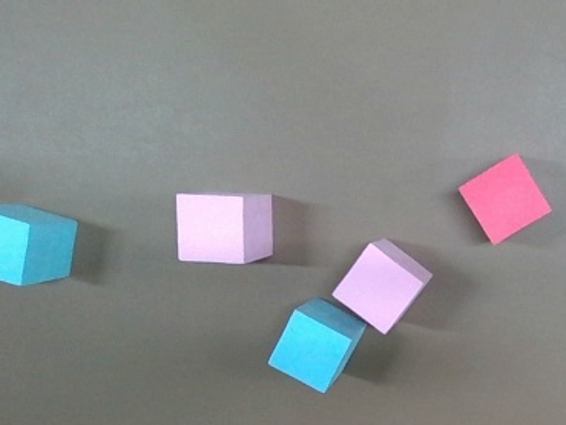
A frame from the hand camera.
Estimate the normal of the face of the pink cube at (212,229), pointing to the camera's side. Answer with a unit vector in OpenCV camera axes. (-0.36, 0.04, -0.93)
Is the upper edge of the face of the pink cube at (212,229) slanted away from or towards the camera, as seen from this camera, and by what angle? 5 degrees towards the camera
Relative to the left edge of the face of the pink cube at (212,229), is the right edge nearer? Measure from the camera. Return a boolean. true
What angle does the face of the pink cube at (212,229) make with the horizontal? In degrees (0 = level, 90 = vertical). 0 degrees
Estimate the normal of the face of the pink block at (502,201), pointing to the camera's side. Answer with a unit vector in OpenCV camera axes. (-0.40, 0.04, -0.92)
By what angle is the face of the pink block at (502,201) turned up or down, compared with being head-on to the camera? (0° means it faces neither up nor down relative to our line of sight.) 1 degree down
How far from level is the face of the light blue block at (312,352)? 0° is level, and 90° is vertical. 2 degrees
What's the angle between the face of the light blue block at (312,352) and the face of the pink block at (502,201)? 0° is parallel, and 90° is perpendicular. 1 degree
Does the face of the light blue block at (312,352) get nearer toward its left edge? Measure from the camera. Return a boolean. false
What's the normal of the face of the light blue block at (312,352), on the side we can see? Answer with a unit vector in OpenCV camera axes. (-0.39, 0.03, -0.92)
